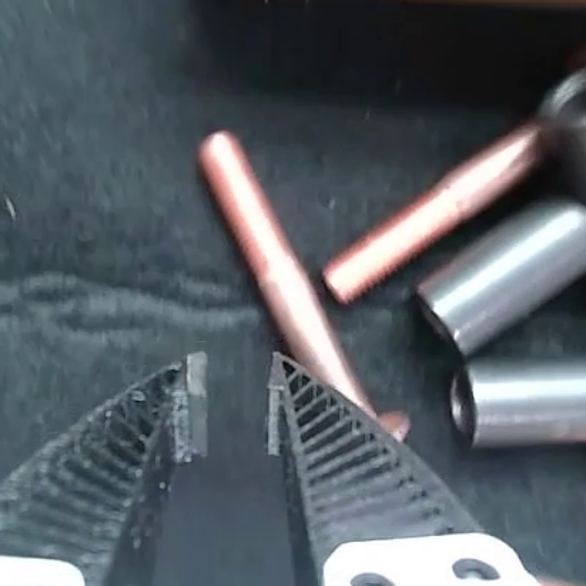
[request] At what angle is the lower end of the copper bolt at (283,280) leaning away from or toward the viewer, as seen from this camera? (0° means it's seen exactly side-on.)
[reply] 0°
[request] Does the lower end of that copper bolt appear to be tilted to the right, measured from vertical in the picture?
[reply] yes
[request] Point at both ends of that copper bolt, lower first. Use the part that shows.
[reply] (358,425) and (209,136)
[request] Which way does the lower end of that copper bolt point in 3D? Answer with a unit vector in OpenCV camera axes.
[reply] [0.46, 0.89, 0.02]
